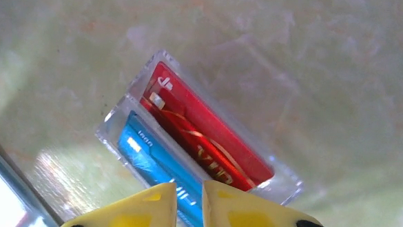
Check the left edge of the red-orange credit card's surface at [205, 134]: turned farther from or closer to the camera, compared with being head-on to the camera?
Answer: Farther from the camera
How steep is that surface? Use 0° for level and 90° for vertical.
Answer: 41 degrees
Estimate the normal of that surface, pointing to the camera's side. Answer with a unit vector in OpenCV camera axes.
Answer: (-0.50, 0.48, -0.72)
